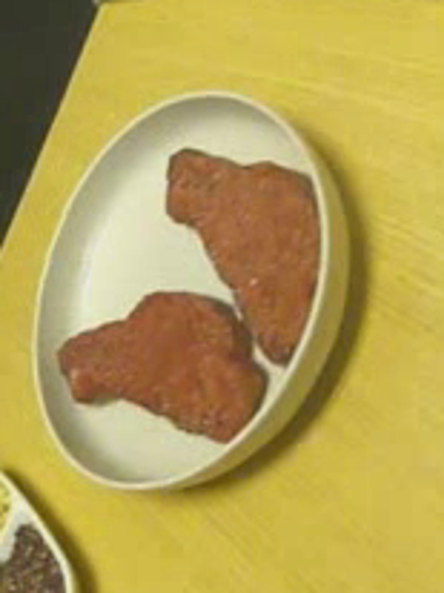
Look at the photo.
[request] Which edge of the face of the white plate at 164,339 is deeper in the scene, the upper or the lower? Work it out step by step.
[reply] Normal (right, down, forward): [-0.67, -0.26, -0.70]
Result: upper
